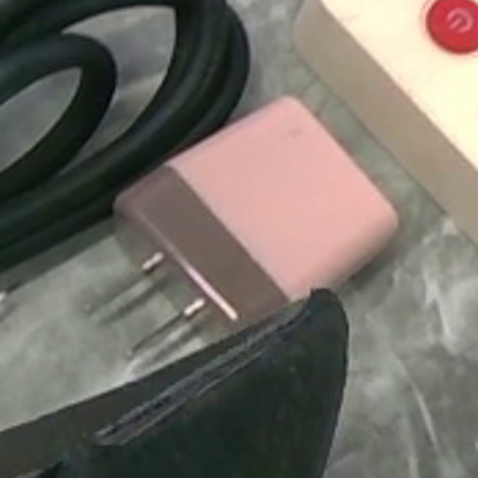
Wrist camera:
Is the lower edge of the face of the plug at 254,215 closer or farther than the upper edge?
closer
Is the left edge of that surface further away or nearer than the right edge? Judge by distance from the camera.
nearer
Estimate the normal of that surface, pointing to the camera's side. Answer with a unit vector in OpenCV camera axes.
[0.12, -0.32, -0.94]
